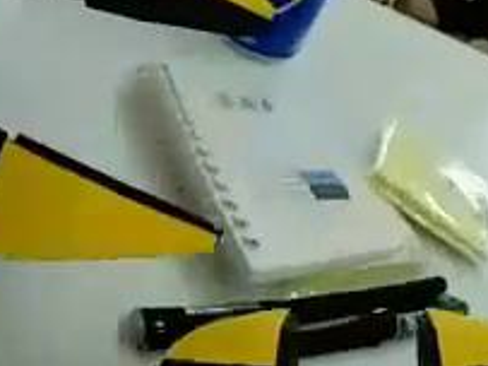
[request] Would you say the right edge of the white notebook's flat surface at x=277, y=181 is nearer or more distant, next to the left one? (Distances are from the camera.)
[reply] More distant
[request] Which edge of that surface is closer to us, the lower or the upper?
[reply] The lower edge
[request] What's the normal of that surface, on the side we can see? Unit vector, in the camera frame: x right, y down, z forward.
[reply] [0.39, -0.67, -0.63]
